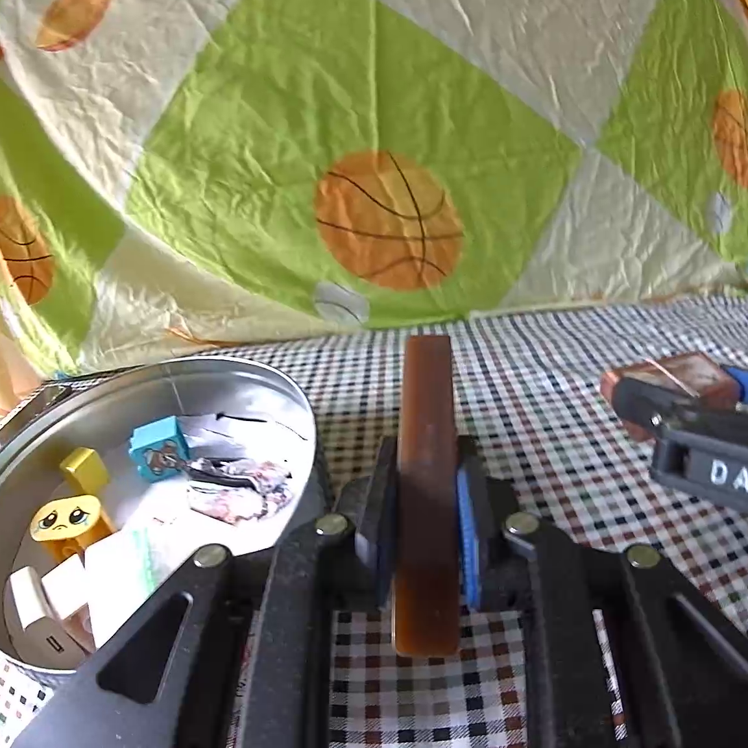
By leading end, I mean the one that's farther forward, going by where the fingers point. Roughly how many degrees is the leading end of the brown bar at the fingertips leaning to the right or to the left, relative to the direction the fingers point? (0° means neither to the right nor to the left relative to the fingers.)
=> right by 2 degrees
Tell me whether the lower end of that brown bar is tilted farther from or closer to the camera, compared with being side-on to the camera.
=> closer
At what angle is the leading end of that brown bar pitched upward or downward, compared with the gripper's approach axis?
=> up by 34 degrees
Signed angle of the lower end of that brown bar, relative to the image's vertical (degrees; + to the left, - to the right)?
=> 1
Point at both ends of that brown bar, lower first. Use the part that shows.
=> column 425, row 657 and column 431, row 335
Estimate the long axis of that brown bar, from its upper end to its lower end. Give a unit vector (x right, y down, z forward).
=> [-0.10, 0.80, -0.59]
